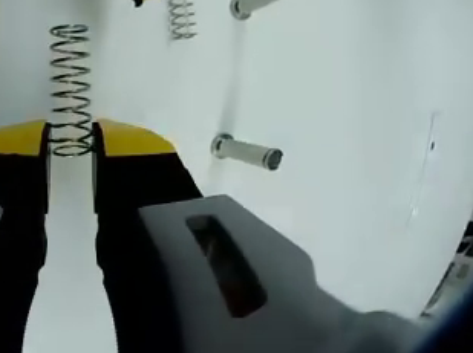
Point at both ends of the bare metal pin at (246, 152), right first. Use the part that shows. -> (281, 161) and (211, 143)
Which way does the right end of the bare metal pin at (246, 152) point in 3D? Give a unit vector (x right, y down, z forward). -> x=0.53, y=0.25, z=-0.81
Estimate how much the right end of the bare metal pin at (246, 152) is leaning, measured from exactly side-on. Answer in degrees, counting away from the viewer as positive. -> -55
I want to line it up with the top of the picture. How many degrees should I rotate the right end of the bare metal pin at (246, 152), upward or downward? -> Turn it up by 15°.
